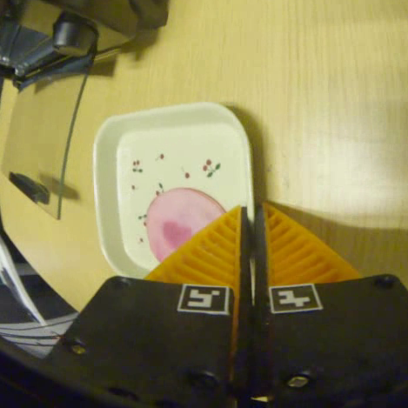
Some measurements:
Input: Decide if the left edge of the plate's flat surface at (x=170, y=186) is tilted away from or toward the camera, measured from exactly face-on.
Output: away
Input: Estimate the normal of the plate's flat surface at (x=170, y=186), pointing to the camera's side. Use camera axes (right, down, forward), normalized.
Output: [-0.61, 0.13, -0.78]
